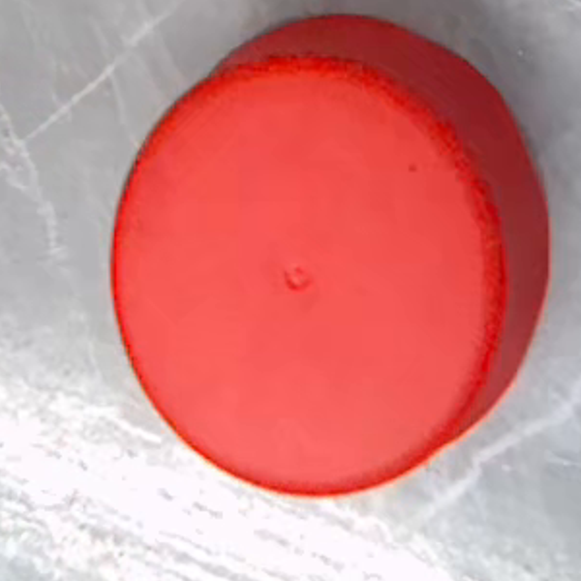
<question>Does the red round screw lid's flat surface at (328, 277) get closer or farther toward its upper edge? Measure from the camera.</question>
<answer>closer</answer>
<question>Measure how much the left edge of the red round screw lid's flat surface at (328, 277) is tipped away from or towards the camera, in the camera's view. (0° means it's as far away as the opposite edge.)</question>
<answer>away from the camera by 14 degrees</answer>
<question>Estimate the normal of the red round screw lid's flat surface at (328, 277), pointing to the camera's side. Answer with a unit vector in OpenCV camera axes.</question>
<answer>(-0.26, 0.21, -0.94)</answer>
